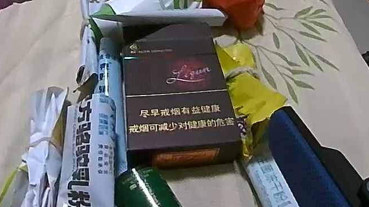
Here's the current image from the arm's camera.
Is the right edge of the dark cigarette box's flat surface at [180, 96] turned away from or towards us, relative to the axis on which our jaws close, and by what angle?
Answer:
3 degrees towards
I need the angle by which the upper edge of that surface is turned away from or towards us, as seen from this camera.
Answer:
38 degrees away
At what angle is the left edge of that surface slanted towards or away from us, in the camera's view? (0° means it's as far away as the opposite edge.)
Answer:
5 degrees towards
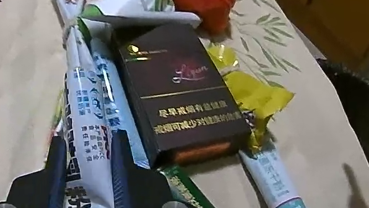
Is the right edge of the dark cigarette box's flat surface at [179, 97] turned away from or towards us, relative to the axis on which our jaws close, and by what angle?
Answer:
3 degrees away
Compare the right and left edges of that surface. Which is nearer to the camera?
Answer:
left
